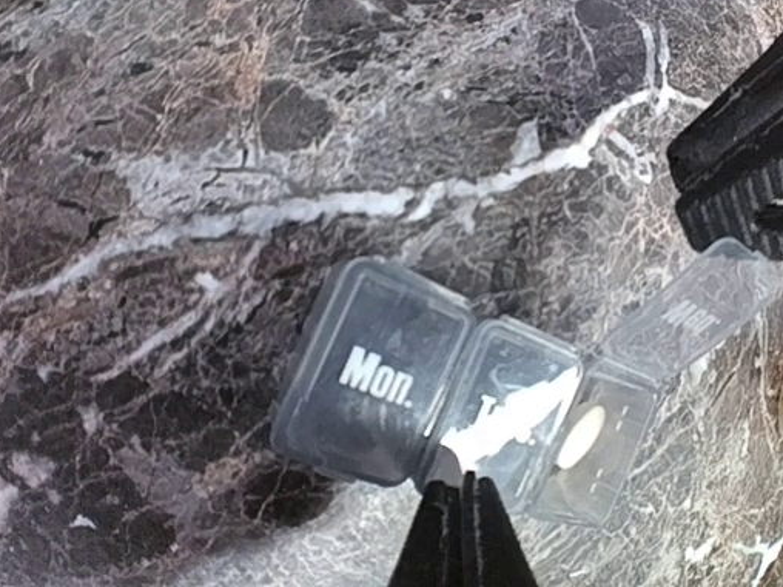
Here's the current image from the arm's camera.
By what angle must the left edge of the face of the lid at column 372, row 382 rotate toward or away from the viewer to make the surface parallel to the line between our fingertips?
turn it away from the viewer by 26 degrees
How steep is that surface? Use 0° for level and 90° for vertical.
1 degree
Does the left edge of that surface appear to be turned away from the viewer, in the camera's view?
no
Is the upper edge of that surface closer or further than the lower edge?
closer
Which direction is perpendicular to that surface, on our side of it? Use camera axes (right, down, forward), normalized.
(0.32, 0.08, -0.94)
